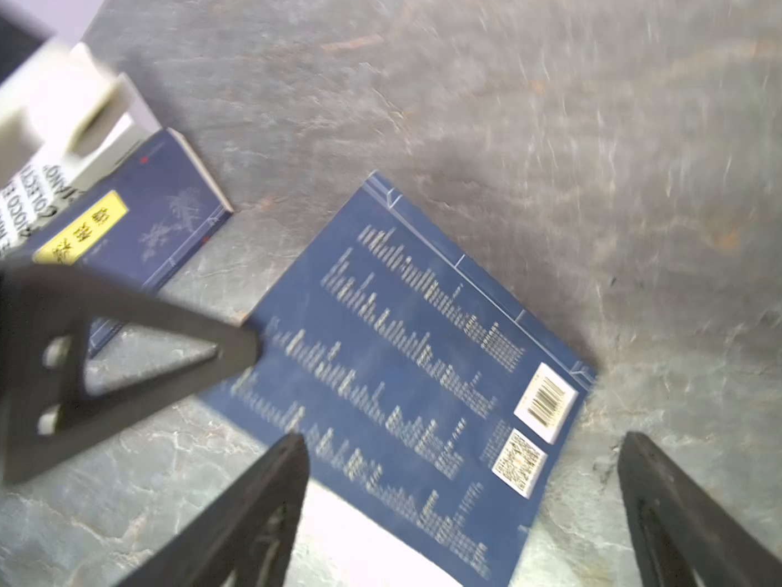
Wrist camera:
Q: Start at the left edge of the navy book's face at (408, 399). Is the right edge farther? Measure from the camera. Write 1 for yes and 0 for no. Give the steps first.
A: Normal (right, down, forward): x=0.19, y=-0.11, z=-0.98
Result: 1
